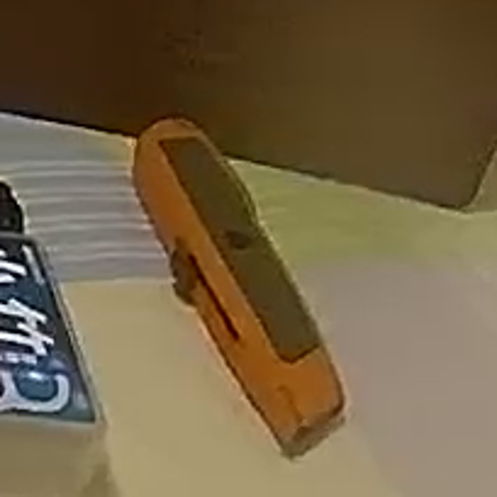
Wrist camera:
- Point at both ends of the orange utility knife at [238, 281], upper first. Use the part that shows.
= [150, 126] and [321, 438]
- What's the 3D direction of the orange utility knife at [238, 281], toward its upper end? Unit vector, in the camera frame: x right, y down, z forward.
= (-0.37, -0.64, 0.68)
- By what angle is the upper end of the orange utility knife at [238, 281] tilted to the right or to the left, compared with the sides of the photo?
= 29 degrees left
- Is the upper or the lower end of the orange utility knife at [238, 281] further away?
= upper
